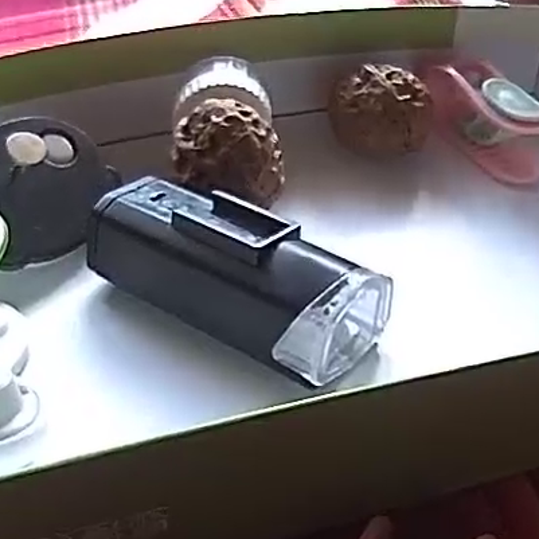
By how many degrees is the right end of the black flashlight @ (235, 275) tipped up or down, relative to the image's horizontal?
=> down by 25°
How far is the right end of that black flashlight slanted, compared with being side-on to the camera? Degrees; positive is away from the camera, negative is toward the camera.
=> -31
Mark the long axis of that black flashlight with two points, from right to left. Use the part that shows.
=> (377, 344) and (92, 208)
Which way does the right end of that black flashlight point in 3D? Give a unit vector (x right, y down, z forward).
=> [0.80, 0.38, -0.46]
